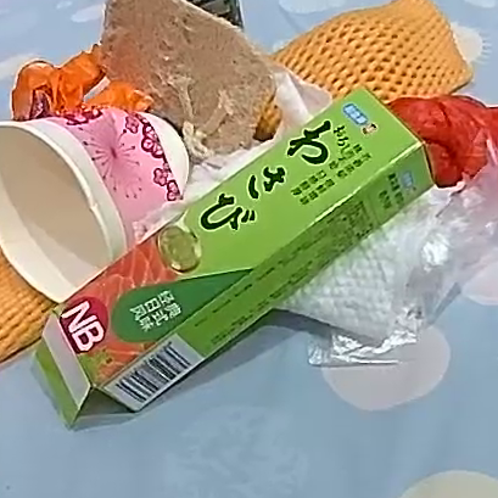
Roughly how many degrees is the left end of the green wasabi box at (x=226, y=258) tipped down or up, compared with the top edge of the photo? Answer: down by 40 deg
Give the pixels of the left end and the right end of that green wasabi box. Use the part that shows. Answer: (x=52, y=405) and (x=402, y=115)
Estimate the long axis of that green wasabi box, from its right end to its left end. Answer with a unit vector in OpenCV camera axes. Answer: (-0.77, 0.64, -0.02)
